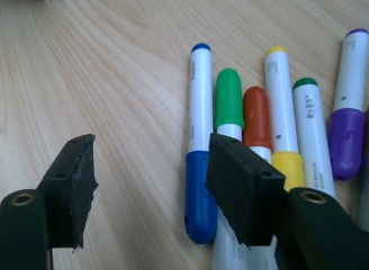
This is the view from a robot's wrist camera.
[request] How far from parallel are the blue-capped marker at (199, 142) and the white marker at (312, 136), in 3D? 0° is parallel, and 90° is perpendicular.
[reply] 4 deg.
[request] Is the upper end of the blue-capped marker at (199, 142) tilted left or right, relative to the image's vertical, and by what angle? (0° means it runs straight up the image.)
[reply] 1 deg right.
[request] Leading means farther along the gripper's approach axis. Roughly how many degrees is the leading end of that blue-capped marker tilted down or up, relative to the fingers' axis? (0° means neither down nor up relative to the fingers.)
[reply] 45 deg up.
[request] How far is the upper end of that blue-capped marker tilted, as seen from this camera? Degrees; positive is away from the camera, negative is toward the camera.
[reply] 31
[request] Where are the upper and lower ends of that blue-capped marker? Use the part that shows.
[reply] (201, 44) and (196, 242)
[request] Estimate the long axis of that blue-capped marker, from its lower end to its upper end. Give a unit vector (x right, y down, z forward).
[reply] [0.05, -0.88, 0.48]
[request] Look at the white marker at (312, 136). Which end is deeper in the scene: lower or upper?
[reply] The upper end.
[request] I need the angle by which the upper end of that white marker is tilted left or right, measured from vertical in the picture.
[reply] 9 deg left.
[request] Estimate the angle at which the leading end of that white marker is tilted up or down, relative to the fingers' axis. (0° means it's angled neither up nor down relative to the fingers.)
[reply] 44 deg up.
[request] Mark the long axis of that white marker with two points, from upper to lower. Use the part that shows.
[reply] (303, 78) and (321, 196)
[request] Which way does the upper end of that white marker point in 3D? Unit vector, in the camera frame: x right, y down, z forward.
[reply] [0.11, -0.86, 0.49]
